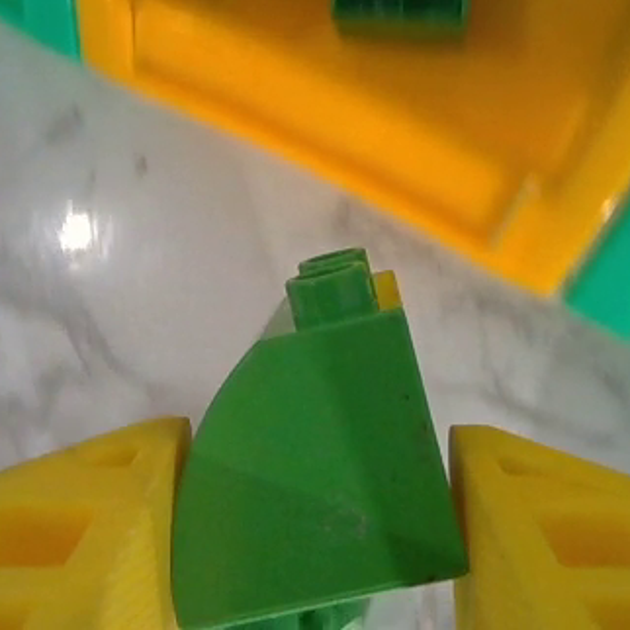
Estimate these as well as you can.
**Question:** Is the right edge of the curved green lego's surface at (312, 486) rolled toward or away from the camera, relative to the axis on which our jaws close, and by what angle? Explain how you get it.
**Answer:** Normal (right, down, forward): [-0.07, 0.01, -1.00]
Line between the fingertips: [1.00, 0.00, -0.01]
Result: toward the camera by 4 degrees

